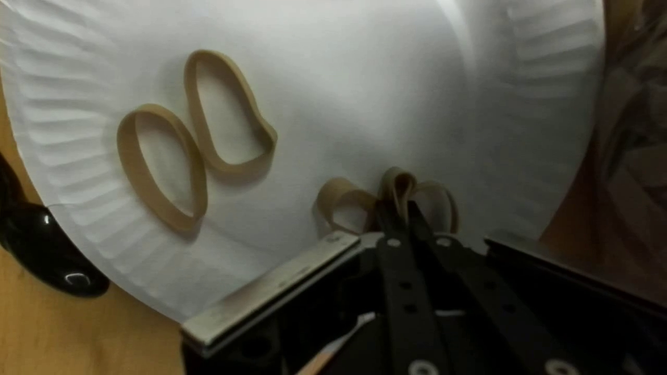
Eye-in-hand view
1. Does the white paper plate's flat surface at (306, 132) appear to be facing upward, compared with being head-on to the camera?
No.
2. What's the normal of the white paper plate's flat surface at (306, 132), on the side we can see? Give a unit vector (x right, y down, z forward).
x=0.01, y=0.34, z=-0.94
